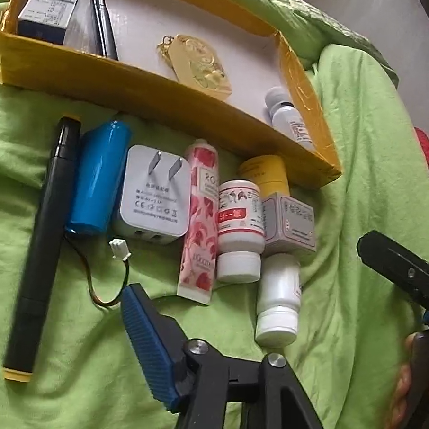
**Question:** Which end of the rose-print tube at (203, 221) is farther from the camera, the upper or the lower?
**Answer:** upper

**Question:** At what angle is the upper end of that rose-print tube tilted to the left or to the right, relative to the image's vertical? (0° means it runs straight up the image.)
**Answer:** 4 degrees right

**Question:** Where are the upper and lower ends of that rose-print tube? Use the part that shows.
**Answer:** (204, 139) and (193, 303)

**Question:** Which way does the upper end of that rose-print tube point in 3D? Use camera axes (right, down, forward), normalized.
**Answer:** (0.05, -0.95, 0.30)

